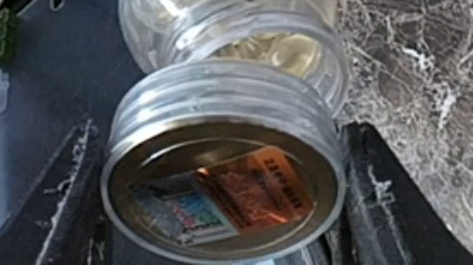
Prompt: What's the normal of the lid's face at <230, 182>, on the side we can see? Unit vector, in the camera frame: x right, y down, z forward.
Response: x=0.00, y=0.61, z=-0.79

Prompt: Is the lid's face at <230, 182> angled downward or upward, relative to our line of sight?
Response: Downward

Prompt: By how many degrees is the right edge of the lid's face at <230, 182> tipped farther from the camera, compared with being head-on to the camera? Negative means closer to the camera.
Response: -1

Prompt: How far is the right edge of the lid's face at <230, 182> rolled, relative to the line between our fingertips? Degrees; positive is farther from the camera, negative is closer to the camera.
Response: -1

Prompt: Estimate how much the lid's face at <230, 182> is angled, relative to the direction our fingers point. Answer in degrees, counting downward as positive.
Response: -15

